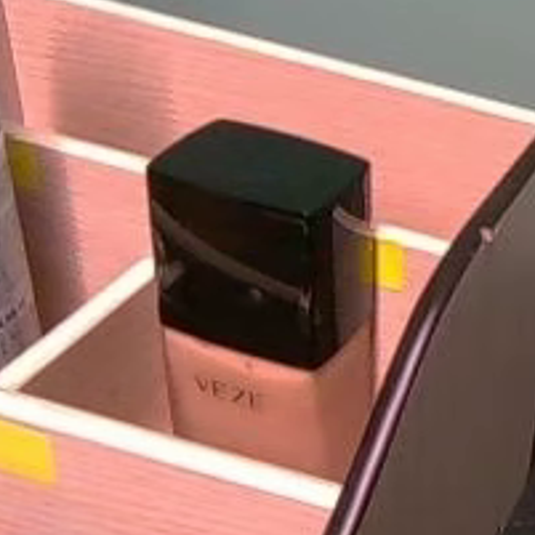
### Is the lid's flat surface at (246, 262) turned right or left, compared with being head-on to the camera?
Left.

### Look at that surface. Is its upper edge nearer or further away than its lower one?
Nearer.

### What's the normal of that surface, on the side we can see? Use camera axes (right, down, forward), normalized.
x=-0.49, y=0.50, z=-0.71

